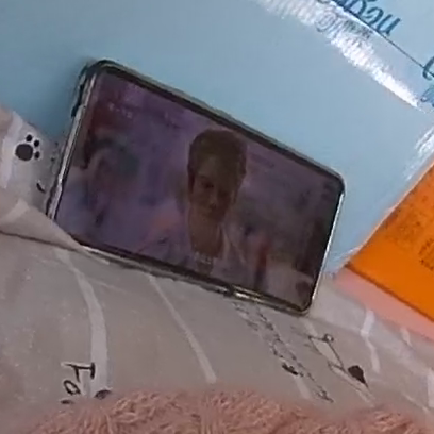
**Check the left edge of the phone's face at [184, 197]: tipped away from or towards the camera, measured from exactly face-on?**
towards the camera

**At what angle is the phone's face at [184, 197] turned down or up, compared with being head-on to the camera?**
6 degrees down

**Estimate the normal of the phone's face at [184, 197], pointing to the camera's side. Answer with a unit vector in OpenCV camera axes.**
(0.66, 0.10, -0.75)

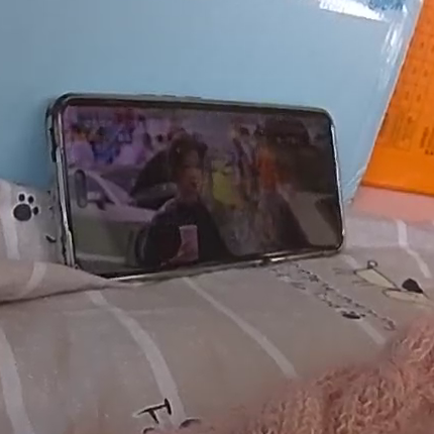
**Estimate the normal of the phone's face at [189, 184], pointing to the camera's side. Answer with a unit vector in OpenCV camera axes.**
(0.64, -0.11, -0.76)

